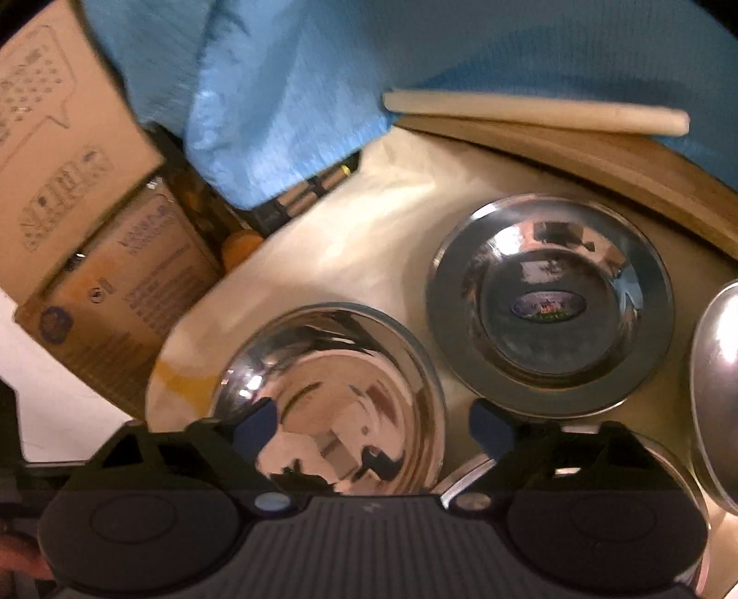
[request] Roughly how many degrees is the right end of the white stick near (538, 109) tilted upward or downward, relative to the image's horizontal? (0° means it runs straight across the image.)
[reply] 6° downward
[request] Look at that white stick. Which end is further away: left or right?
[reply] the left end
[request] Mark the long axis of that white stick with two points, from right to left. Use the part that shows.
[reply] (688, 141) and (383, 109)
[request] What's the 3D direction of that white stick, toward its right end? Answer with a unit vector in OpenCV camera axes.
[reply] x=0.77, y=0.26, z=-0.59
